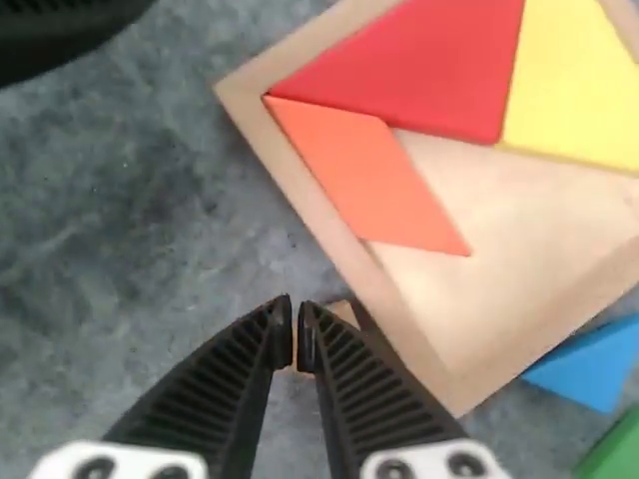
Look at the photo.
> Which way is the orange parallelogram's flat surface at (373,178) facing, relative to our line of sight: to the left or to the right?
right
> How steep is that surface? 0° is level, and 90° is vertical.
2°
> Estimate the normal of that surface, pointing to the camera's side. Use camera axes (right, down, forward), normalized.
x=0.12, y=0.05, z=-0.99
